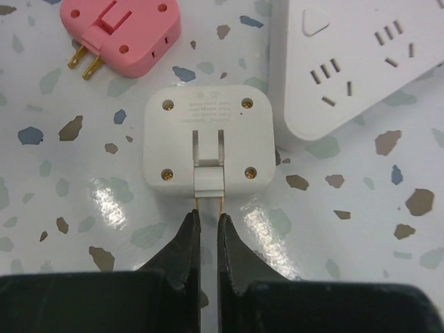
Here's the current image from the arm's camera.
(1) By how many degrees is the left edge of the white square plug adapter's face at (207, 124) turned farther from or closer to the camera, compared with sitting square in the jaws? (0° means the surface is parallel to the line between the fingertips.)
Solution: Farther by 1°
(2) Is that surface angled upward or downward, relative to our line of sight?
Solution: Up
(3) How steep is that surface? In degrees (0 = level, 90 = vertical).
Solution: 1°
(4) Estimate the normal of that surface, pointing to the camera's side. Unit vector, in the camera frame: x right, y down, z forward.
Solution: (0.02, -0.25, -0.97)
